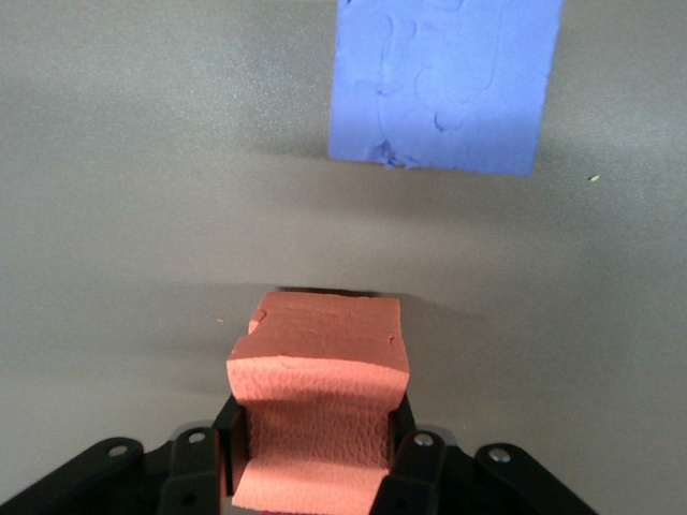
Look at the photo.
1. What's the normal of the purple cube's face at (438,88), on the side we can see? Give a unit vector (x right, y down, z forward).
[-0.05, 0.27, -0.96]
